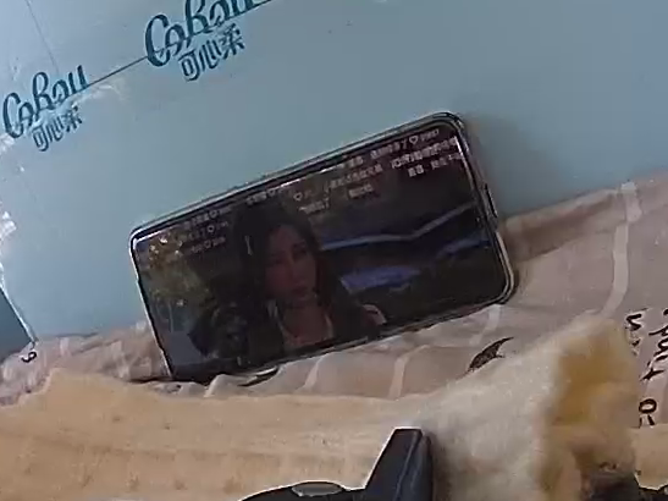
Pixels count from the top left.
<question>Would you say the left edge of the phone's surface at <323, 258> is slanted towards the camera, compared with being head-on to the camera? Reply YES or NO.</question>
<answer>NO</answer>
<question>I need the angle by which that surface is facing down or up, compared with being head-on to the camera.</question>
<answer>4° down</answer>
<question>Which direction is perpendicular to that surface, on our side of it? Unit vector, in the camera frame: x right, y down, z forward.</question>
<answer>(-0.40, 0.06, -0.91)</answer>
